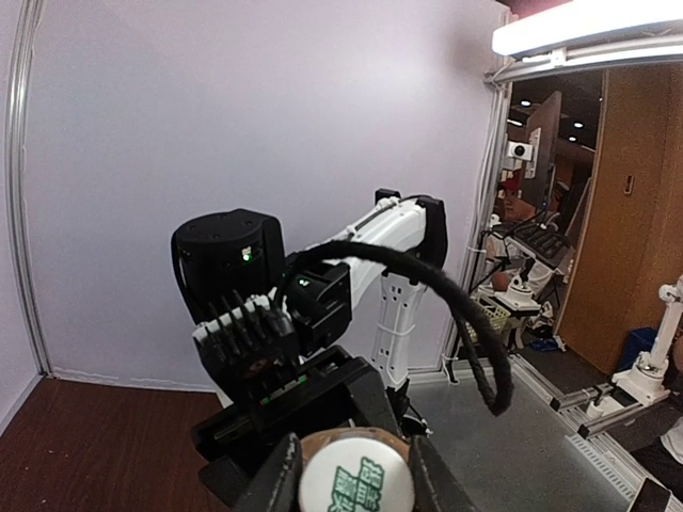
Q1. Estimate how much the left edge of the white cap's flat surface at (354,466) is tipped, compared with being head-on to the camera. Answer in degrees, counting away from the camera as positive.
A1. -6

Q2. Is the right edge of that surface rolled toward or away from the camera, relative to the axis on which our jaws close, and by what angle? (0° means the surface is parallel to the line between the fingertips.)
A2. 5° away from the camera

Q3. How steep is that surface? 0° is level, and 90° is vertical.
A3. 29°

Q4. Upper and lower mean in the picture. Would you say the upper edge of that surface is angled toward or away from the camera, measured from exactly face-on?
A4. Away from the camera

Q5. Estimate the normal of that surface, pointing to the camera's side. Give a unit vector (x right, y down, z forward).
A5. x=0.07, y=-0.70, z=-0.71

